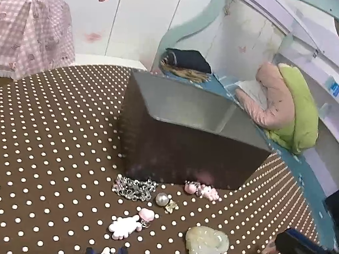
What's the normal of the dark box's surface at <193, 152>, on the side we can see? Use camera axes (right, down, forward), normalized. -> (0.25, 0.60, -0.76)
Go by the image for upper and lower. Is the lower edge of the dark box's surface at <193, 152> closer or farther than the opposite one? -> farther
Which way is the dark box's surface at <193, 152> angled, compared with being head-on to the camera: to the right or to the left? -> right
